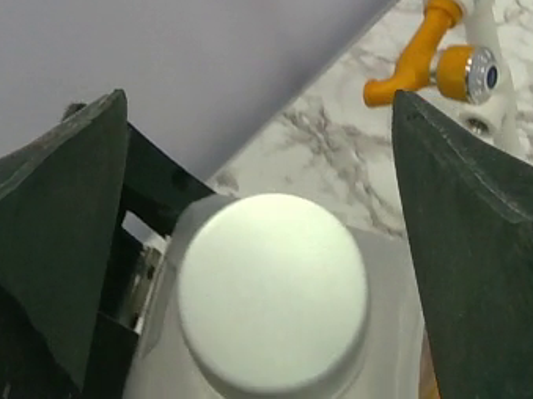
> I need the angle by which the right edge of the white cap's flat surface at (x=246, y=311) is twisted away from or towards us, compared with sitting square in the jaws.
4 deg towards.
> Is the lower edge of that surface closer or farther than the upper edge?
Closer.
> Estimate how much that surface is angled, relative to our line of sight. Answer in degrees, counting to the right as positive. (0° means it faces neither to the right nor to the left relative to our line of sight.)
-8
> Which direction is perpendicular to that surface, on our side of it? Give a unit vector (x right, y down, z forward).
x=-0.10, y=-0.43, z=-0.90
